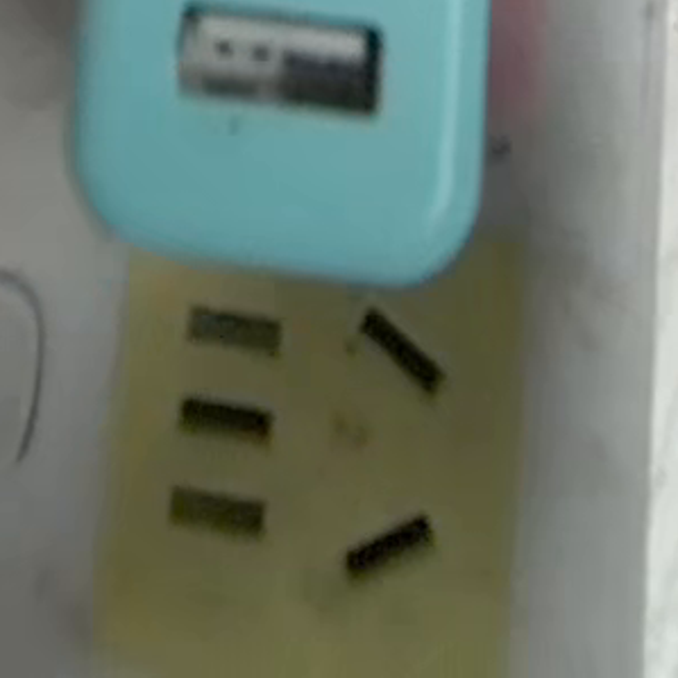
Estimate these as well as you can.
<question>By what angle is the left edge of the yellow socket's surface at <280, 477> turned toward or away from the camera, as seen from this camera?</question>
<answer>0°</answer>
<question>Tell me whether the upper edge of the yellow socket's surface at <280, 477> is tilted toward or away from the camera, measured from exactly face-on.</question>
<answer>Toward</answer>
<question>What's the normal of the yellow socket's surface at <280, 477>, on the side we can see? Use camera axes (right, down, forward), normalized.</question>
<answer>[0.04, 0.30, -0.95]</answer>
